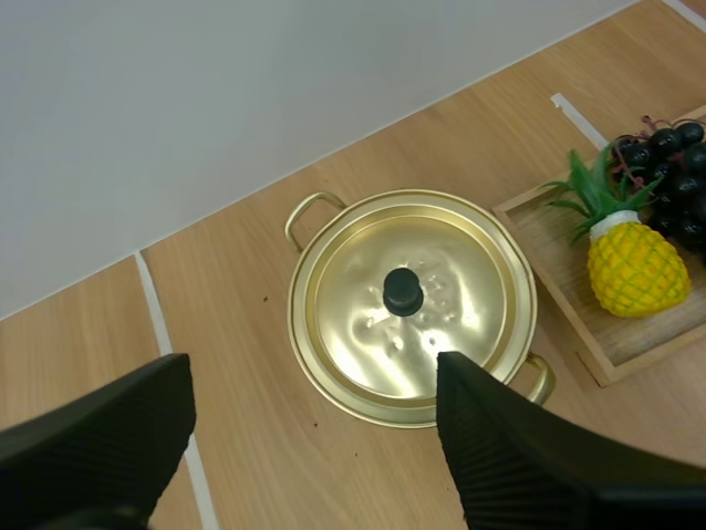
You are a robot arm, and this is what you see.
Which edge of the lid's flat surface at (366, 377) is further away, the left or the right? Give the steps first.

Normal (right, down, forward): x=-0.22, y=-0.37, z=-0.90
Result: left

